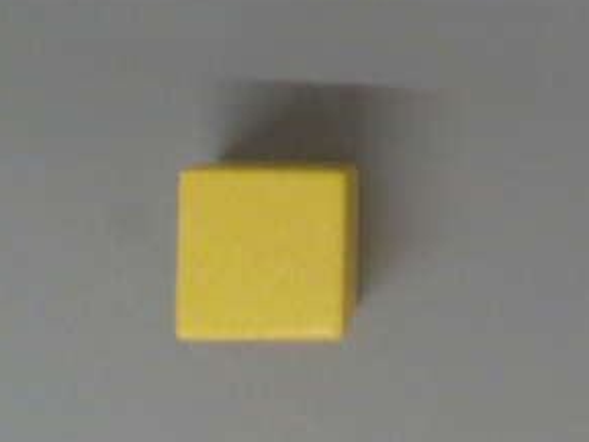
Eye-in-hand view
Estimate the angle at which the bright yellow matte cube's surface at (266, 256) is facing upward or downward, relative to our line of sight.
downward by 5 degrees

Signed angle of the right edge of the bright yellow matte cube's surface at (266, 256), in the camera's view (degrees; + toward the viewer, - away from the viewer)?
8

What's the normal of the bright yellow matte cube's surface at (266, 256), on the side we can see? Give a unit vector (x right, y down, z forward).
[-0.12, 0.07, -0.99]

